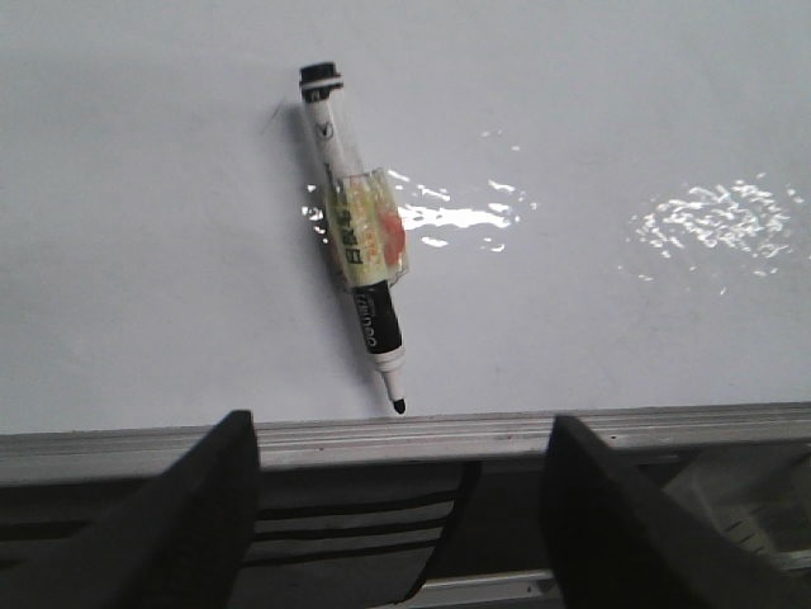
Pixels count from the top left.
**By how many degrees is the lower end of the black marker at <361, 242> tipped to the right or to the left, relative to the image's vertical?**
13 deg right

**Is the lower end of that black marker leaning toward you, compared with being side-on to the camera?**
no

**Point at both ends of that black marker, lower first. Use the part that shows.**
<401, 413> and <318, 64>

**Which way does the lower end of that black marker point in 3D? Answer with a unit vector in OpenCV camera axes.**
(0.20, 0.92, 0.32)

